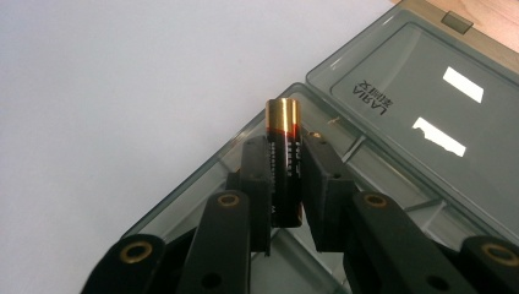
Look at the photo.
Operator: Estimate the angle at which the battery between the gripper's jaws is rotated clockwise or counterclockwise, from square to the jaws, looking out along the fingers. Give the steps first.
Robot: Ends: upper column 281, row 98; lower column 288, row 227
Axis, lower to upper (right, down, forward): (-0.04, -0.99, 0.14)
Fingers: (-0.01, -0.31, 0.95)
Result: 3° CCW
